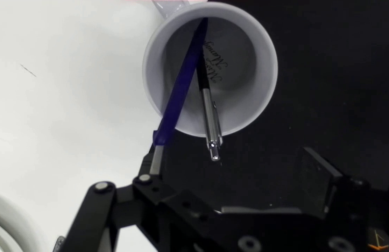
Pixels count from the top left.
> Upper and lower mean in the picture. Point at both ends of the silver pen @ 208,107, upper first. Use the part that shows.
198,53 and 218,160
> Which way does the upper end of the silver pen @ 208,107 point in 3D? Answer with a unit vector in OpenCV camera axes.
x=-0.12, y=-0.83, z=0.54
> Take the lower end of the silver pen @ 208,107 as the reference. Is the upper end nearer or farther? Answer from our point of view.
farther
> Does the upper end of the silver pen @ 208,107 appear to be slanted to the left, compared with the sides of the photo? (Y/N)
Y
